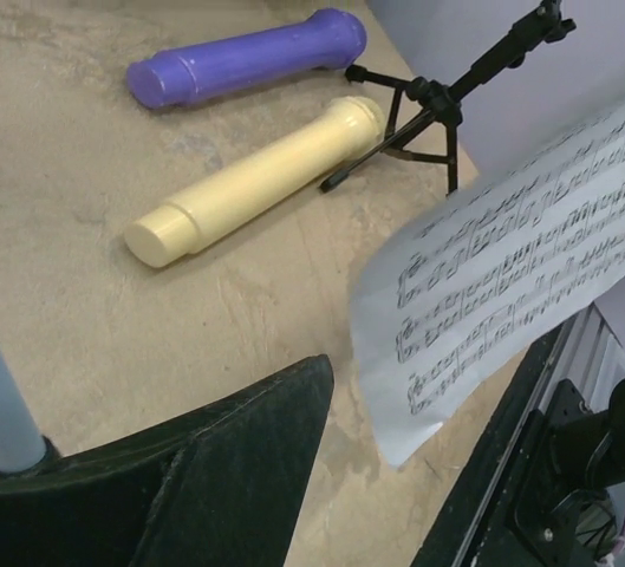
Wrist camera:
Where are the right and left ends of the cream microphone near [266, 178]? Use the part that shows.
[382, 111] and [135, 254]
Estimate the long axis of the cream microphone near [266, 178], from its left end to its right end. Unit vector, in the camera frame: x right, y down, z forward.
[0.53, -0.53, 0.66]
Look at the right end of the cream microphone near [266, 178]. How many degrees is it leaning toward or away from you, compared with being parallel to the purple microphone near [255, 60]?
toward me by 1 degree
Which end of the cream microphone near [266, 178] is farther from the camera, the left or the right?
the right end
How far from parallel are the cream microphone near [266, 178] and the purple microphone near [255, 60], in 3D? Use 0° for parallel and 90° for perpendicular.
1 degree
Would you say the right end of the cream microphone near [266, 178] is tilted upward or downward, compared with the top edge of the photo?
upward
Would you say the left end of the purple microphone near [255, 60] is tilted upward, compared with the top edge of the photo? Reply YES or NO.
NO
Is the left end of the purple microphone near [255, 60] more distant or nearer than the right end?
nearer
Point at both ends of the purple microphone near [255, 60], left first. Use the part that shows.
[130, 90] and [365, 33]
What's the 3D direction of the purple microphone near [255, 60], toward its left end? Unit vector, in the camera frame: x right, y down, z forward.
[-0.53, 0.52, -0.67]
